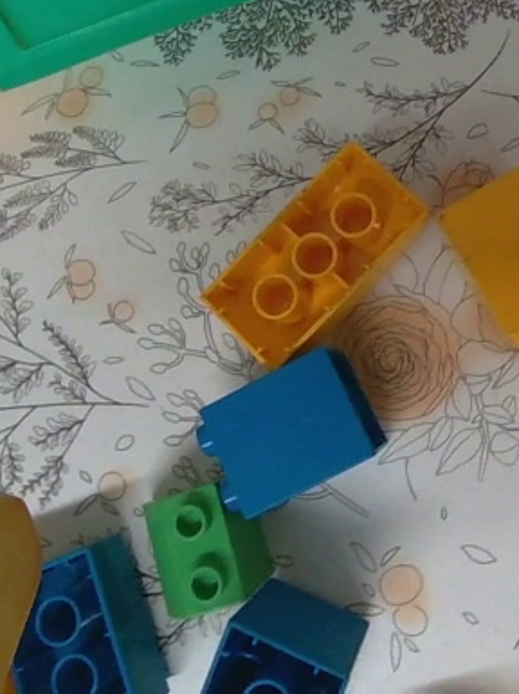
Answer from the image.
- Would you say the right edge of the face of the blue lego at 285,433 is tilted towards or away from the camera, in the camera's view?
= Towards
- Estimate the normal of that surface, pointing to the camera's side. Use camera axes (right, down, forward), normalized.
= x=-0.27, y=-0.03, z=-0.96
